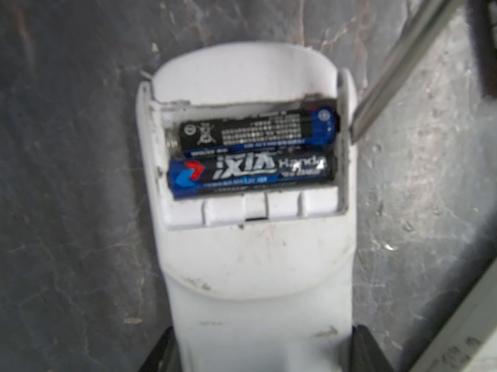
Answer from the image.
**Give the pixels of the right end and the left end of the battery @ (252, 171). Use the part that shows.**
(335, 161) and (168, 181)

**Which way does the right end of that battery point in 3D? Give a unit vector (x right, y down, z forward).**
[0.99, -0.11, 0.00]

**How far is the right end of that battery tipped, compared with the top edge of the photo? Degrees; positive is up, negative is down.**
7

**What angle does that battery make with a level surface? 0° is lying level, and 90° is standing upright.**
4 degrees

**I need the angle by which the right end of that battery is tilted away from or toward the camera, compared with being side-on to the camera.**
1 degree away

